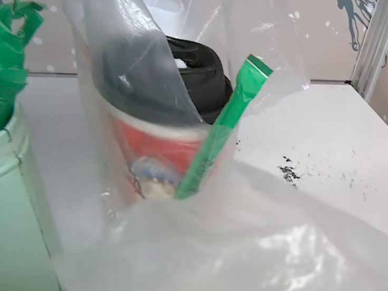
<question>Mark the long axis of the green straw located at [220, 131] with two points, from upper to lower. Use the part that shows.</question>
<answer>[262, 61] and [180, 200]</answer>
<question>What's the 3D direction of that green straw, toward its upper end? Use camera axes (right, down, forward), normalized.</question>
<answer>[0.39, -0.66, -0.65]</answer>
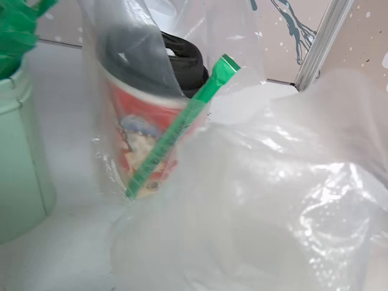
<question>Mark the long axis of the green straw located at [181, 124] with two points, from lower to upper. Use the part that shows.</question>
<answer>[125, 196] and [232, 59]</answer>
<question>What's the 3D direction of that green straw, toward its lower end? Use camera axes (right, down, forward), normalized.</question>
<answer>[-0.46, 0.56, 0.69]</answer>
